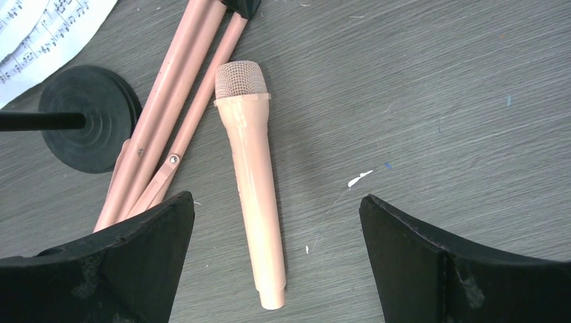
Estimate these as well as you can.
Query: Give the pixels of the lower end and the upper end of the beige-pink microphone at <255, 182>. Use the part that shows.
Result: <275, 309> and <236, 61>
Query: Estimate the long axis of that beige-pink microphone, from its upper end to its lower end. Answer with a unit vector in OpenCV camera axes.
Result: x=0.13, y=0.97, z=0.20
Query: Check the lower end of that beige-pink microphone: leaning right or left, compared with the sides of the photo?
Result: Right.
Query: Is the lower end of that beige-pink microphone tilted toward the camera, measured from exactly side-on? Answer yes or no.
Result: No.
